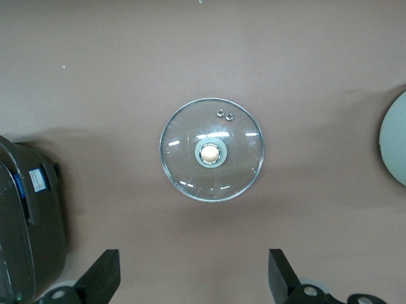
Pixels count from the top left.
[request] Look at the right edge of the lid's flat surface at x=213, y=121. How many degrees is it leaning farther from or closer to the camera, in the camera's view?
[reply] 2 degrees closer
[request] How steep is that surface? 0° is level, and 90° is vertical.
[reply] 0 degrees
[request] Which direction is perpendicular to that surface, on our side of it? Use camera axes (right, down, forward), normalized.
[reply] [-0.08, 0.12, -0.99]
